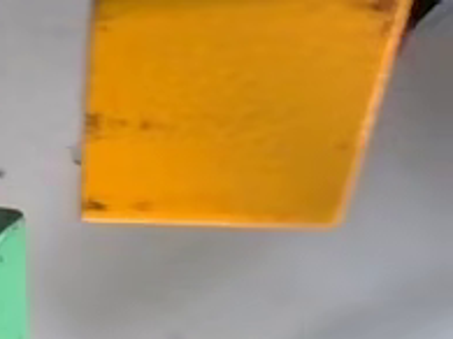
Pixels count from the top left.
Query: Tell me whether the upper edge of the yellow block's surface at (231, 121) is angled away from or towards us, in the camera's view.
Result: towards
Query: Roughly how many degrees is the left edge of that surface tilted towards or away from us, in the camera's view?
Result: away by 8 deg
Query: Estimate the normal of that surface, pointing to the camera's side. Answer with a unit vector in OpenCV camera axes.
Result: [-0.13, 0.44, -0.89]
